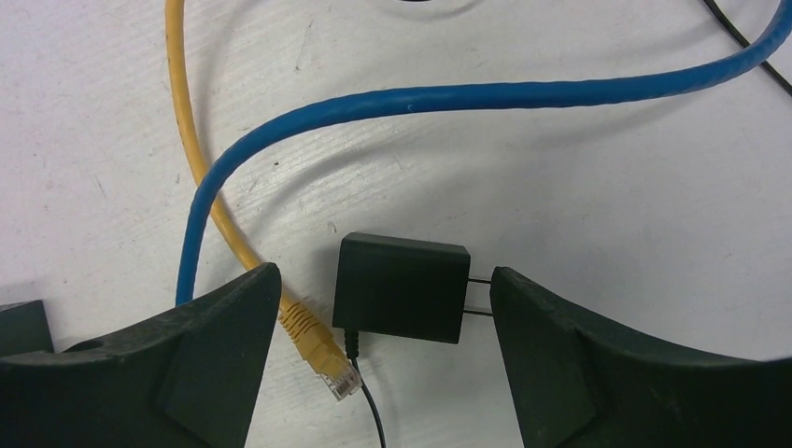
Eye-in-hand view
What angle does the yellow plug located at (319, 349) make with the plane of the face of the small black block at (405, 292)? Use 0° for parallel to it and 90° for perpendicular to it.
19°
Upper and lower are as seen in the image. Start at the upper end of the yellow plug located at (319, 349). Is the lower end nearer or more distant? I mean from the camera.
nearer
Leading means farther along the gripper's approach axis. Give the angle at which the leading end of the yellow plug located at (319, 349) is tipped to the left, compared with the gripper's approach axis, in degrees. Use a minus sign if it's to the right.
41
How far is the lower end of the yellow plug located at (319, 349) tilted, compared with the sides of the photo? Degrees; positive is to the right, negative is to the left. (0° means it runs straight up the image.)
36
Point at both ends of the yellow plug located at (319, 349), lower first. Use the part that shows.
(352, 393) and (287, 305)
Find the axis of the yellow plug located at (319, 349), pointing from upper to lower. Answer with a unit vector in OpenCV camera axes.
[0.64, 0.73, -0.26]
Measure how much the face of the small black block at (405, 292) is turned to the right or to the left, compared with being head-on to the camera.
0°
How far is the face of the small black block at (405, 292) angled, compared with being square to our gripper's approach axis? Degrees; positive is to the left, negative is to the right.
3
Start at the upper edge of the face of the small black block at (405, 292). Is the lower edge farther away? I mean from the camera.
yes
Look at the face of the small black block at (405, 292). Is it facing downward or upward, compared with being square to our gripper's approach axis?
up
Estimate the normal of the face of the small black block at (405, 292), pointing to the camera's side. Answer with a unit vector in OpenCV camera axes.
[-0.02, 0.11, -0.99]
